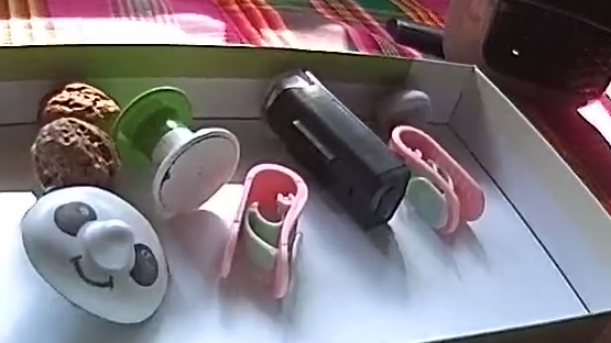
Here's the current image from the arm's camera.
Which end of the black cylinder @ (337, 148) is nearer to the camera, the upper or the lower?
lower
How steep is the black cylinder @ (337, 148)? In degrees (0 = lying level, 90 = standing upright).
4°
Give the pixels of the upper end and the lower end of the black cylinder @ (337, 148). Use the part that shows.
(273, 84) and (400, 213)
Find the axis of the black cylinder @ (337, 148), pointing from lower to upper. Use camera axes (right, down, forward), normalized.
x=-0.60, y=-0.65, z=0.47
